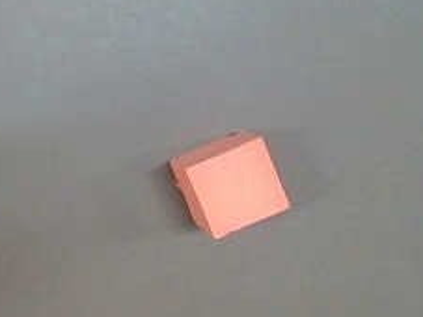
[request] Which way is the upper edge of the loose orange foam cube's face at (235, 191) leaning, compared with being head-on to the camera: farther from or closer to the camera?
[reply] Closer.
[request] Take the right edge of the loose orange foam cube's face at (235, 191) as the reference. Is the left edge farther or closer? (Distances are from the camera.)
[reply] Closer.
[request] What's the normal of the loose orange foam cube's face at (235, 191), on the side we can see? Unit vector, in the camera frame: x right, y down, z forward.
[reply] (0.24, 0.12, -0.96)
